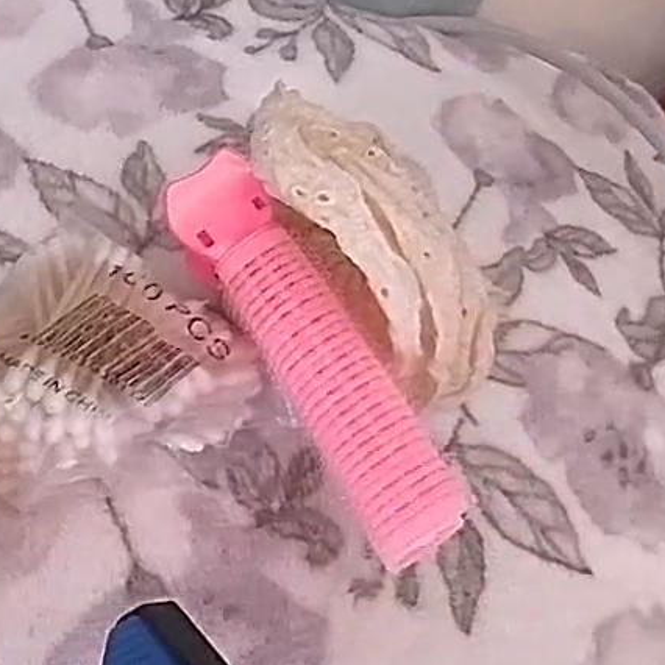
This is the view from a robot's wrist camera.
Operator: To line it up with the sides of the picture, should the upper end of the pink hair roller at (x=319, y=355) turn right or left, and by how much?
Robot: turn it right by 32 deg
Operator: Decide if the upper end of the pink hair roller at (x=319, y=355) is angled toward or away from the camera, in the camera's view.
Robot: away
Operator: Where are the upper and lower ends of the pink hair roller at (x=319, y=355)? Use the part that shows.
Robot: (x=191, y=167) and (x=430, y=553)
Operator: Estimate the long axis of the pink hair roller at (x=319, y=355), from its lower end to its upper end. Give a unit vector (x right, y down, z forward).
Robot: [-0.53, -0.75, 0.39]
